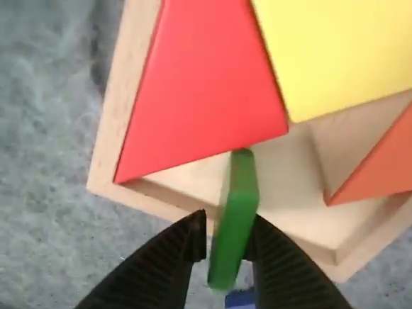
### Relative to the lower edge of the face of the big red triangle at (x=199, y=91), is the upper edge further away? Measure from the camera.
no

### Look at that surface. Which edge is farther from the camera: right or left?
left

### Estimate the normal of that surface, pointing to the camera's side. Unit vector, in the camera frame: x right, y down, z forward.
x=-0.15, y=0.53, z=-0.84

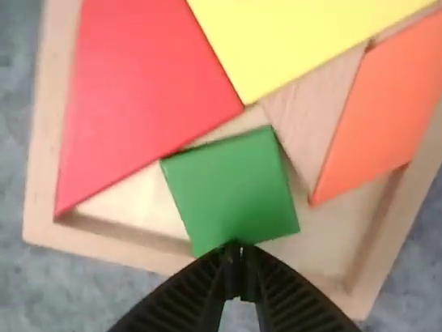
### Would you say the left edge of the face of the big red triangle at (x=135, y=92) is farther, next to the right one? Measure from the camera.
yes

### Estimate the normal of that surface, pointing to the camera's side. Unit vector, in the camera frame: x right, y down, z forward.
x=-0.09, y=0.25, z=-0.96

